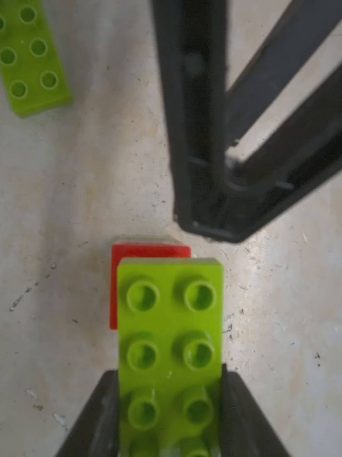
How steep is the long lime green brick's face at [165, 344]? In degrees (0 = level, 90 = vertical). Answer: 8°
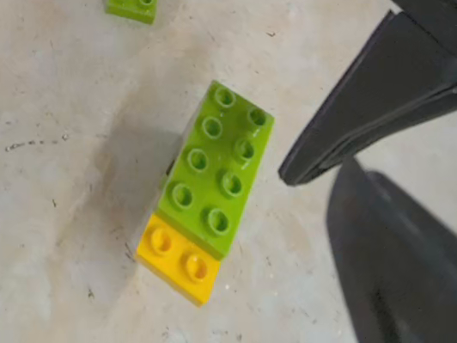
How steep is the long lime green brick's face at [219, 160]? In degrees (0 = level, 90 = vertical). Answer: 7°
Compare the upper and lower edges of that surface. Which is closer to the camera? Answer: The lower edge
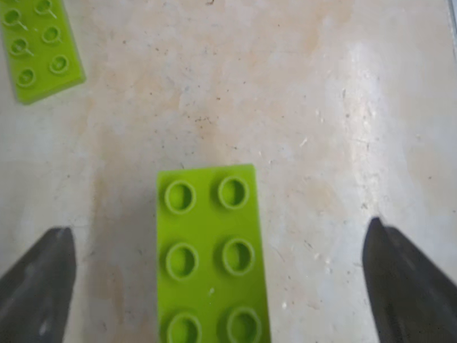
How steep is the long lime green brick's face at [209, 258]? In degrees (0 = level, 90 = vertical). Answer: 5°
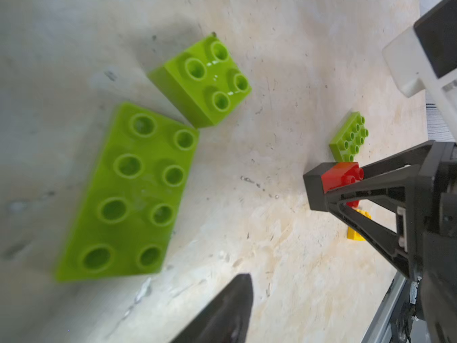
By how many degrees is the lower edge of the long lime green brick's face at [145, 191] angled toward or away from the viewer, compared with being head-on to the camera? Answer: Away from the viewer by 4°
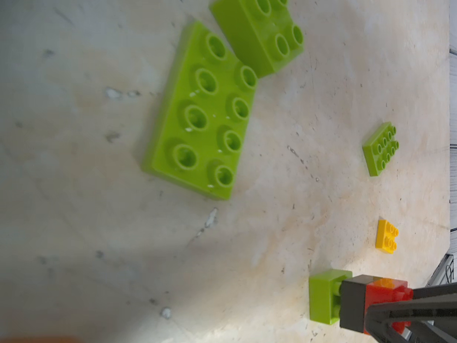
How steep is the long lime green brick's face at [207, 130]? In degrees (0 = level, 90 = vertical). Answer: 4°
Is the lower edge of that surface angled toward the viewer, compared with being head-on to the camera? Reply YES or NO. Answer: YES
